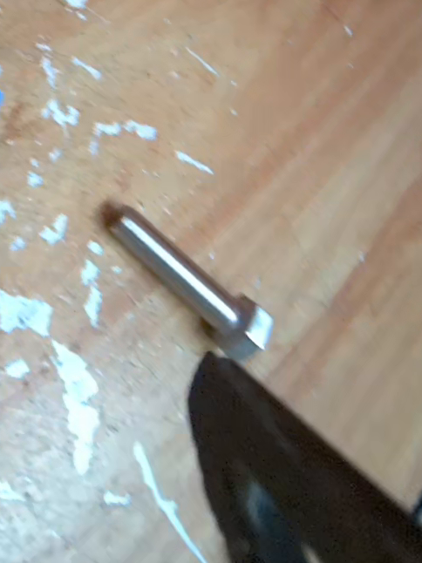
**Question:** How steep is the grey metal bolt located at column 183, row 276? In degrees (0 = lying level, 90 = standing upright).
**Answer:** 6 degrees

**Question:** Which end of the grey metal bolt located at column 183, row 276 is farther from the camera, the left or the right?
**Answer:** right

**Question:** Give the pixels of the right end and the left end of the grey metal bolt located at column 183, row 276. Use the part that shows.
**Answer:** column 263, row 350 and column 113, row 213

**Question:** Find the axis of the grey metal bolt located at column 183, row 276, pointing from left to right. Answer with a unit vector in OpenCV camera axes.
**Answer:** (0.69, 0.61, 0.39)

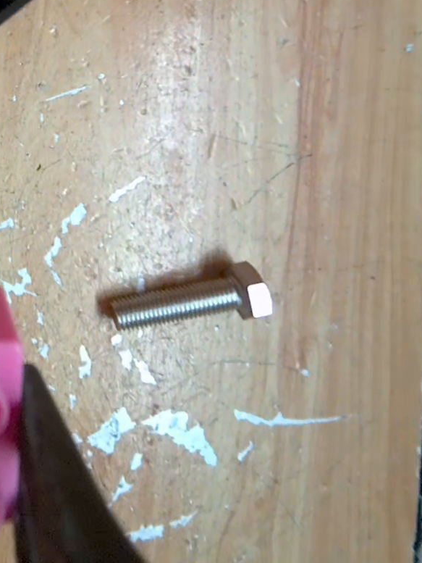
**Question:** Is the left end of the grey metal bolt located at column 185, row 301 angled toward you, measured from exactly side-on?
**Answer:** yes

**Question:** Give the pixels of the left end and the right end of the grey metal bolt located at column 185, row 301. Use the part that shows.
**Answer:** column 111, row 315 and column 268, row 286

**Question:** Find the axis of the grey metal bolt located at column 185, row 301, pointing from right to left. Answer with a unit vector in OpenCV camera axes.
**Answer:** (-0.91, 0.24, -0.33)

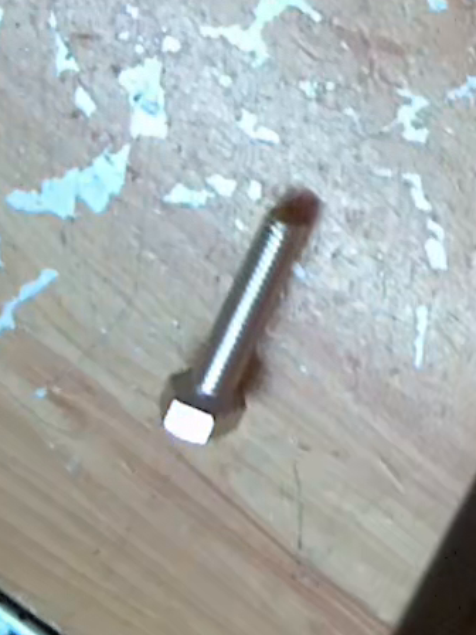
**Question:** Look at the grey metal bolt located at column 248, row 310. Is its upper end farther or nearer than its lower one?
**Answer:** nearer

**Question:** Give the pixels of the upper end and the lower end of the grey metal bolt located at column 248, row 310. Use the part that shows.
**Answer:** column 306, row 192 and column 183, row 441

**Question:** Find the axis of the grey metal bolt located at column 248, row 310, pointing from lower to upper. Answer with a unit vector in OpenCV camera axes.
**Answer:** (0.37, -0.82, -0.45)

